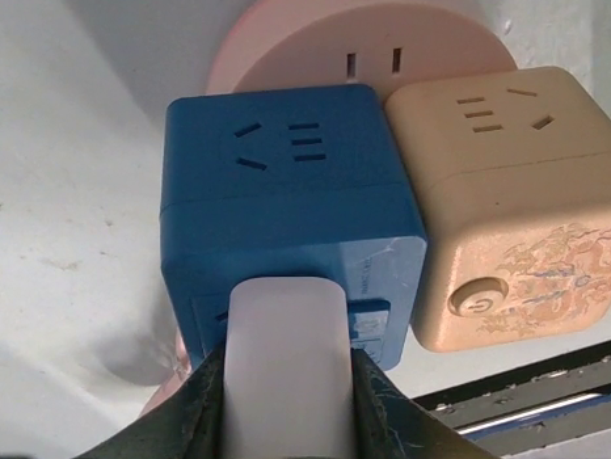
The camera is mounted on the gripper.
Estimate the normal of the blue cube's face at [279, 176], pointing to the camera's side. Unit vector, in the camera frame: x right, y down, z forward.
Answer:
(-0.01, -0.63, -0.78)
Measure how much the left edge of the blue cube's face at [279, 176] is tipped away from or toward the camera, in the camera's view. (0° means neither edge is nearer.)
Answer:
4 degrees away from the camera
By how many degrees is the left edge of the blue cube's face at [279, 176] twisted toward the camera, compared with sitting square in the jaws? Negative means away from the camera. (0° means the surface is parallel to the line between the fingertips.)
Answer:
-1
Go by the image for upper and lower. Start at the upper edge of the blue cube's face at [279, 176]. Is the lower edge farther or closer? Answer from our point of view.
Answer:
closer
